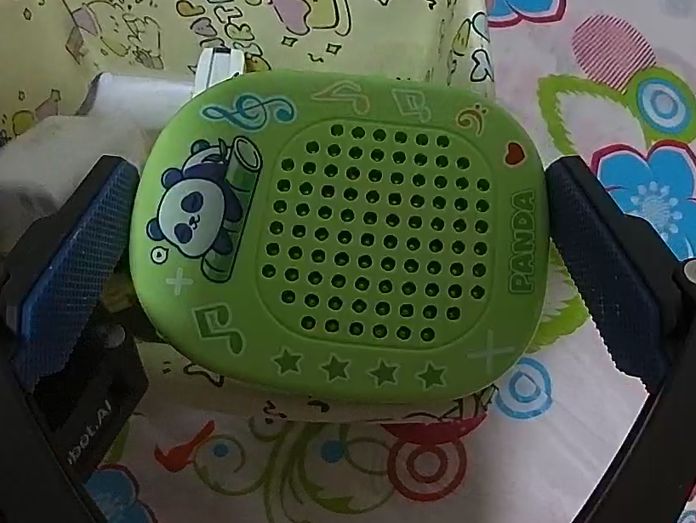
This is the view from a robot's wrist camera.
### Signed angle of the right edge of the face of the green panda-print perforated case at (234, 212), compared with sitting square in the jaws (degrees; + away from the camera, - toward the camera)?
0

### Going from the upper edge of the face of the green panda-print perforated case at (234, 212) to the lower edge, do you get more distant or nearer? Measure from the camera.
nearer

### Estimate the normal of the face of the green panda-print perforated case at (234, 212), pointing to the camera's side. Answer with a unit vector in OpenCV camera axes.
[0.02, -0.14, -0.99]

